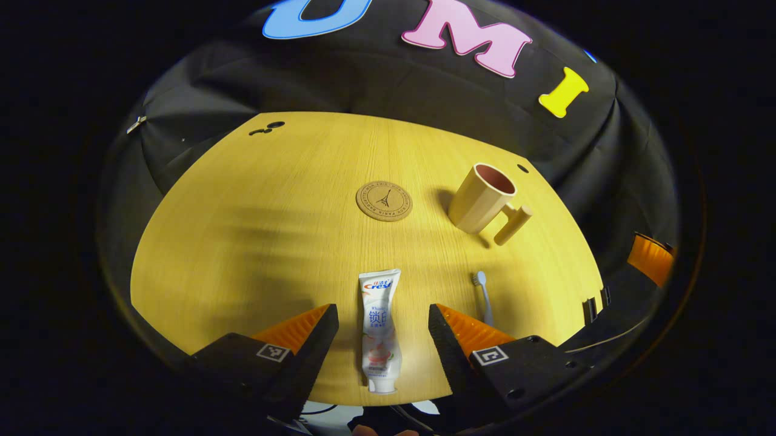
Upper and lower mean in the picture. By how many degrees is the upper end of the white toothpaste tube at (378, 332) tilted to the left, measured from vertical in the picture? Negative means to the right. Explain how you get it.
Ends: upper (376, 269); lower (383, 394)
Result: 3
